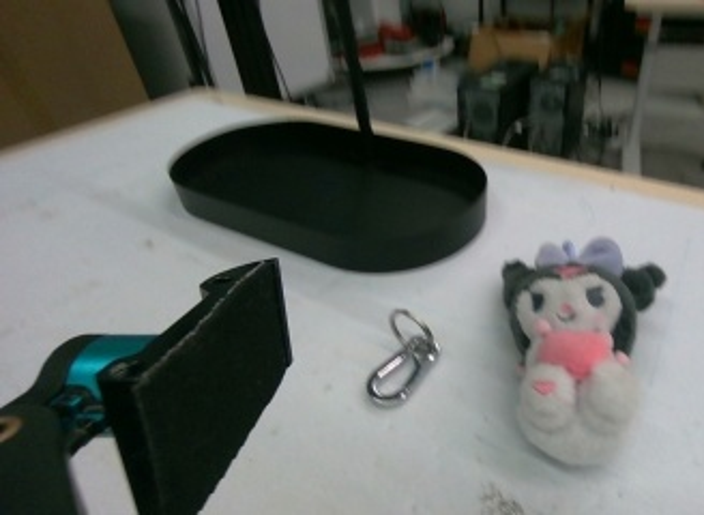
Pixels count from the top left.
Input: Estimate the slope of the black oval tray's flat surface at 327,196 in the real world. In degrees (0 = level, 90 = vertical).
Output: 1°.
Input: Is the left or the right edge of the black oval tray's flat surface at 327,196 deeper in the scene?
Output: Left.
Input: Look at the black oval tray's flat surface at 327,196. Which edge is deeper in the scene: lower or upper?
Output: Upper.
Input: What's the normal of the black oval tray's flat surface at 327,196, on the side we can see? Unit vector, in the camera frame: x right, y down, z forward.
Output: [-0.17, -0.79, -0.59]
